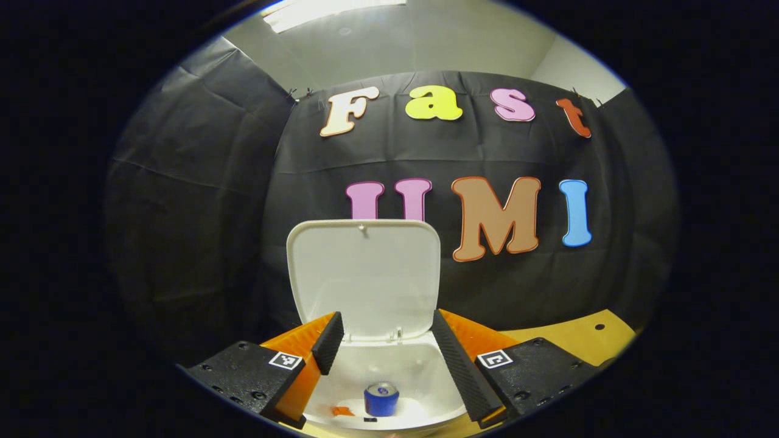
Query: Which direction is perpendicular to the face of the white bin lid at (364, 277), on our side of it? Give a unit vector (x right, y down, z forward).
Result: [0.06, 0.02, -1.00]
